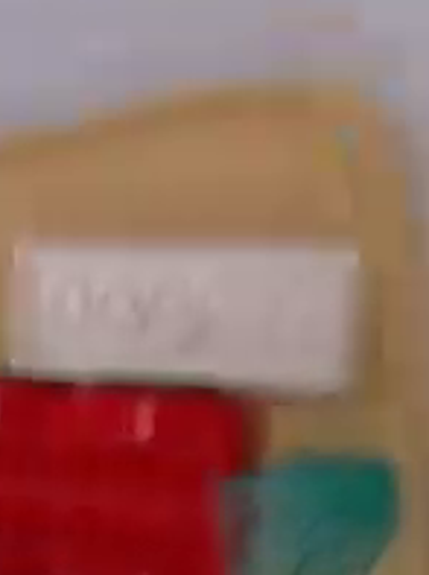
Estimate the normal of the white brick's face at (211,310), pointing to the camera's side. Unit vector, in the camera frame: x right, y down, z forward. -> (-0.56, -0.19, -0.81)
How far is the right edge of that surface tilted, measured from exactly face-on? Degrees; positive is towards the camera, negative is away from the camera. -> 35
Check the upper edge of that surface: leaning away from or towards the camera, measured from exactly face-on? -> away
